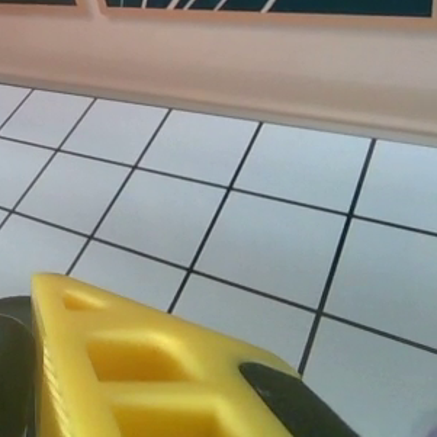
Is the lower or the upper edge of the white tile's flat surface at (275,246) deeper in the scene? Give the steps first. Normal (right, down, forward): [-0.09, -0.64, -0.76]
Result: Upper.
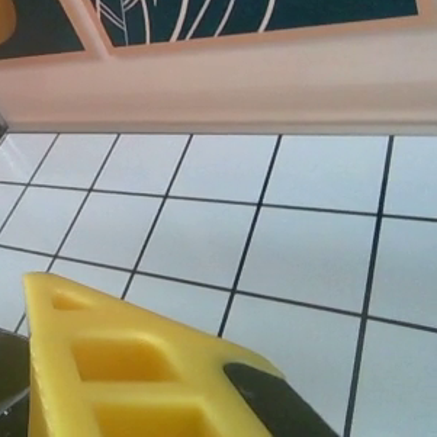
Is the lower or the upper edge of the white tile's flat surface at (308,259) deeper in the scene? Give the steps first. Normal (right, down, forward): [-0.26, -0.62, -0.74]
Result: Upper.
